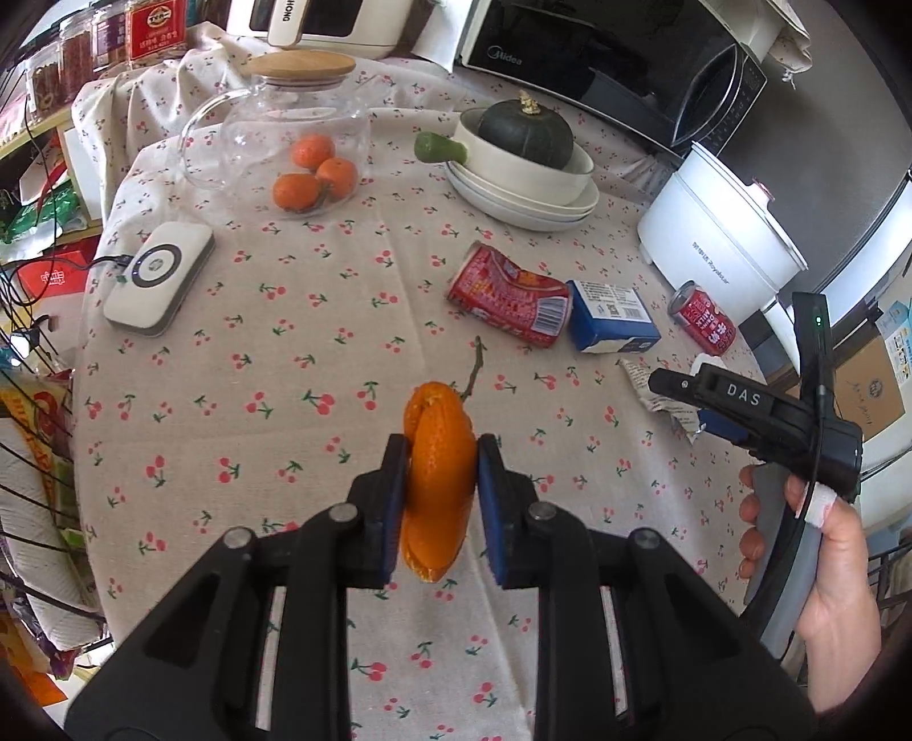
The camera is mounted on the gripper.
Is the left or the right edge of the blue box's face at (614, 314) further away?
Right
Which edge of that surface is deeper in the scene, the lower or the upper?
Upper
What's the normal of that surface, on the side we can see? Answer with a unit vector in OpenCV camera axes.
[0.30, -0.48, -0.82]
